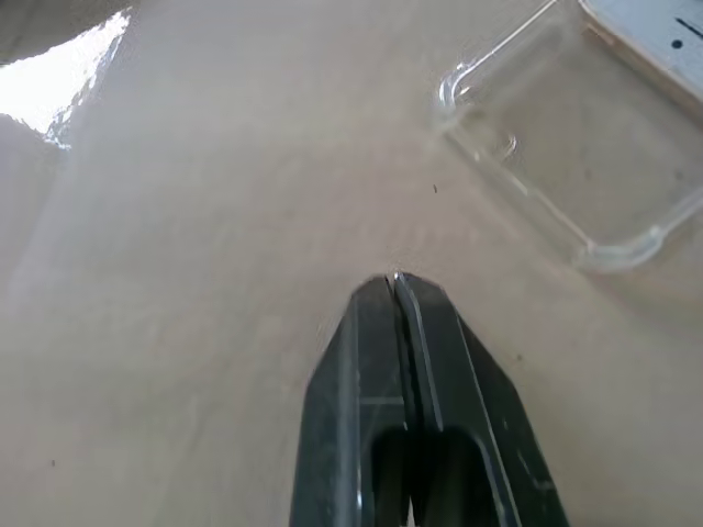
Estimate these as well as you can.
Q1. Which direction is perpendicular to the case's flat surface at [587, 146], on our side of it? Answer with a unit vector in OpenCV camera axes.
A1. (-0.18, -0.25, -0.95)

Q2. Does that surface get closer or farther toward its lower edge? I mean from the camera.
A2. Closer

